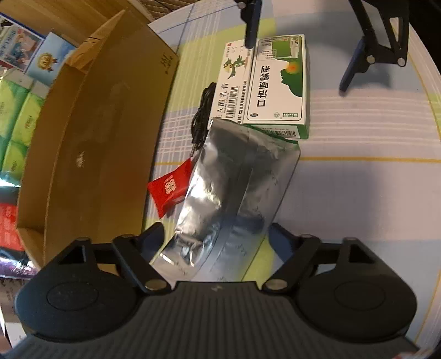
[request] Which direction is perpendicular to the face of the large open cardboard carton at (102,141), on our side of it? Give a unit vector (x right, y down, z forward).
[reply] (0.90, -0.09, -0.43)
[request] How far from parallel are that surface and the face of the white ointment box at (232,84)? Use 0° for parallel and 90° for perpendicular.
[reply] 86°.
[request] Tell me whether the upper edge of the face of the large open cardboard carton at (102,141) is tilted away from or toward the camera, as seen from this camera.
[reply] Away from the camera.
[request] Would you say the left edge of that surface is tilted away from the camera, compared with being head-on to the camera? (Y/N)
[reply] N
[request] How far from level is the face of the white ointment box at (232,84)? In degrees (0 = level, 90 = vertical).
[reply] 3°.
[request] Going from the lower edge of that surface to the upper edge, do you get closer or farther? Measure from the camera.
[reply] Farther.
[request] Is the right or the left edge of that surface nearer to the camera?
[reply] The right edge.
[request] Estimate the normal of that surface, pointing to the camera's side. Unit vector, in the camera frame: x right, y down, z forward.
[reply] (-0.51, -0.20, -0.84)
